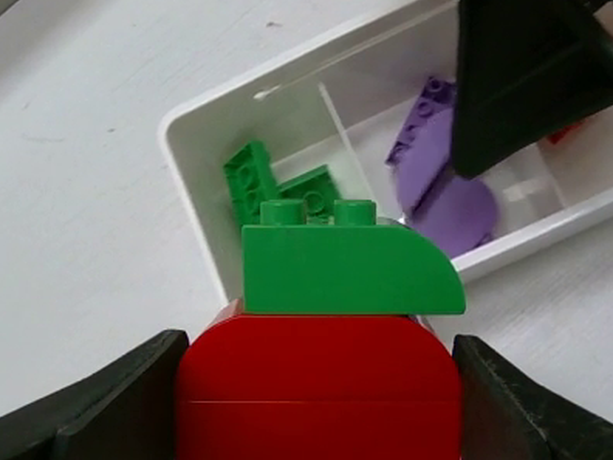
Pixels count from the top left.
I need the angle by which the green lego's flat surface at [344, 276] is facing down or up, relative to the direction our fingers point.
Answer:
44 deg up
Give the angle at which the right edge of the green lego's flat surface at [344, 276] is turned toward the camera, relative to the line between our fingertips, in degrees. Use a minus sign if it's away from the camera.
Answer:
-1
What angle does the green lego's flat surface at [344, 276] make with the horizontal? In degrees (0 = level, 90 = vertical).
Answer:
20 deg
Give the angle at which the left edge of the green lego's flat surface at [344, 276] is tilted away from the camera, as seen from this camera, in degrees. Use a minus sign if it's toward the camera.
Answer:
0
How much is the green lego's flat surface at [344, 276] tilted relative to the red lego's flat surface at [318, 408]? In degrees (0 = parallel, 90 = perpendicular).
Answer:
2 deg
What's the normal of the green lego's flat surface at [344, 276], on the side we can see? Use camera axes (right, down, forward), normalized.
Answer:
x=-0.06, y=0.04, z=-1.00
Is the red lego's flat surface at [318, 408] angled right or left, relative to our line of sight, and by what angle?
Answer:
2 deg left
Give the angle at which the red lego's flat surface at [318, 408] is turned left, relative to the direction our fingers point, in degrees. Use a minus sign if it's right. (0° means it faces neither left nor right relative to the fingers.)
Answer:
-1
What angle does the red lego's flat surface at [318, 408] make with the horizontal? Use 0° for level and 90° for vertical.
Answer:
22 deg
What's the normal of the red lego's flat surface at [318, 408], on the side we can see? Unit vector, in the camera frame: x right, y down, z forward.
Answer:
x=-0.06, y=0.07, z=-1.00
